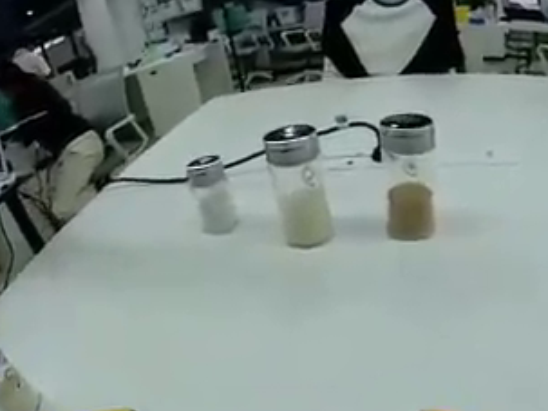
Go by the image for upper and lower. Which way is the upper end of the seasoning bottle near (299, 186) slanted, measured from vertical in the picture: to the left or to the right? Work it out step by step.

Ends: upper (287, 125); lower (311, 246)
Result: To the left

